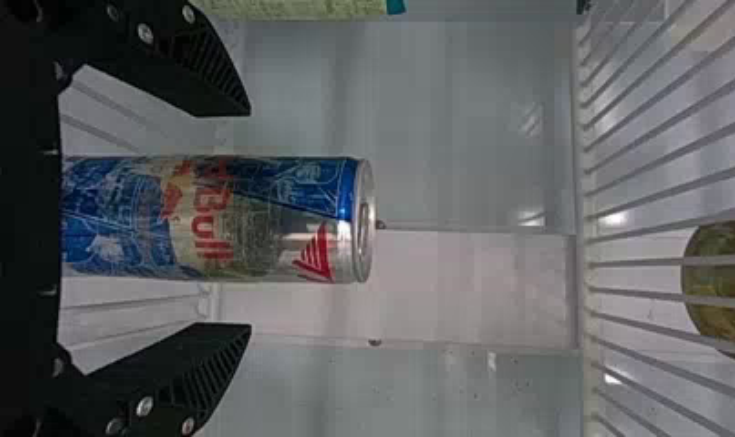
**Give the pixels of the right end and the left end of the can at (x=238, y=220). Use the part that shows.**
(x=375, y=220) and (x=61, y=220)

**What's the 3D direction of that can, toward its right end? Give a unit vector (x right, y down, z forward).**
[0.99, 0.00, -0.10]

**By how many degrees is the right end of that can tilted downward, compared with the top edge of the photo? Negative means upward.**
0

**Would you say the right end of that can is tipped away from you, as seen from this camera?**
No.

